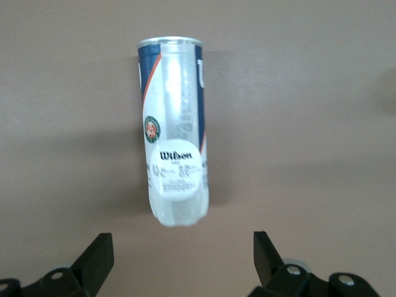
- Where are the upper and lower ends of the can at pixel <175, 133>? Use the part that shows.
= <169, 36> and <181, 226>
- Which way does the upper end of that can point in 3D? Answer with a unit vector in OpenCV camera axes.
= (-0.04, -0.98, -0.20)
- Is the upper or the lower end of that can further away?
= the lower end
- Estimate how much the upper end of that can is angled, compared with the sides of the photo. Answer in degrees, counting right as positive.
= -3
